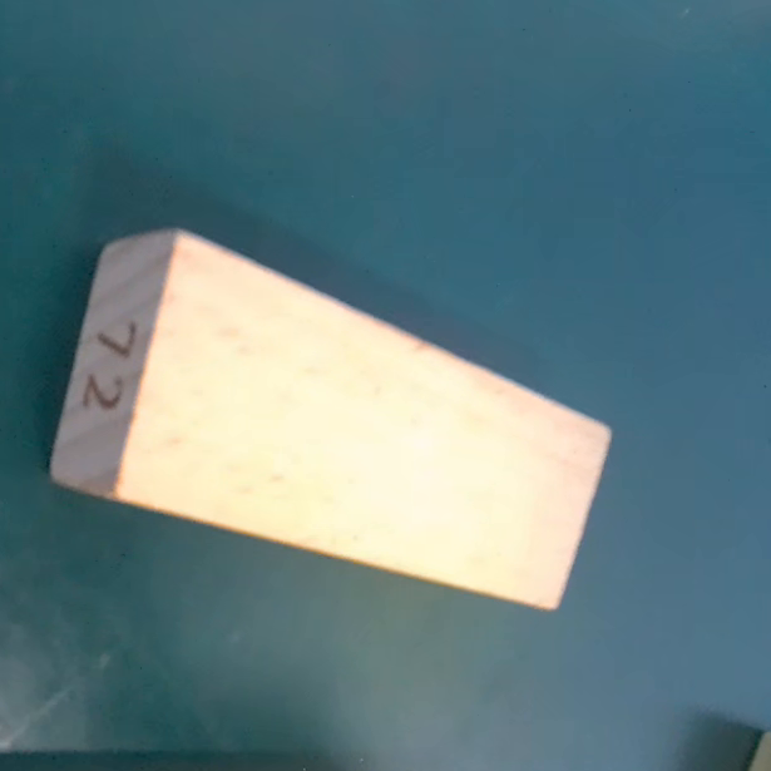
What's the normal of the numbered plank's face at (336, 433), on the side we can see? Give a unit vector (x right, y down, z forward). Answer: [0.73, 0.06, -0.68]
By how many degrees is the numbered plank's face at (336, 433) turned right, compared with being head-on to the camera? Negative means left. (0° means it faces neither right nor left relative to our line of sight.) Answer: 45
